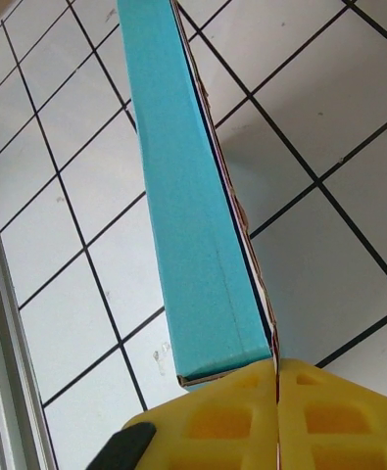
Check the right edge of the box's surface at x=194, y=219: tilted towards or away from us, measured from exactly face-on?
Towards.
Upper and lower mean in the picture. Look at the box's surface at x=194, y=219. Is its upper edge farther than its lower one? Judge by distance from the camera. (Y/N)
Y
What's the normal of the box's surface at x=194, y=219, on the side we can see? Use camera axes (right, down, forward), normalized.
[-0.44, -0.37, -0.82]
